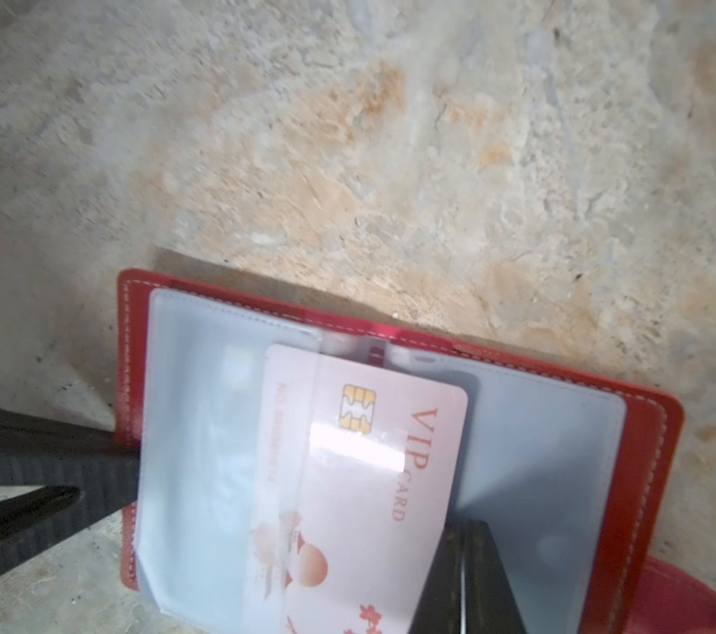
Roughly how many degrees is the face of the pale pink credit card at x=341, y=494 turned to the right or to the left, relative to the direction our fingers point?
left by 12°
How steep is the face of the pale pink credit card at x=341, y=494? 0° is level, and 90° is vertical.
1°
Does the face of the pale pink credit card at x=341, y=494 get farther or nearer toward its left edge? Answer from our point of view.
farther
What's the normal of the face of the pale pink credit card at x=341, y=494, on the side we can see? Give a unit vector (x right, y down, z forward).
x=-0.45, y=0.04, z=-0.89
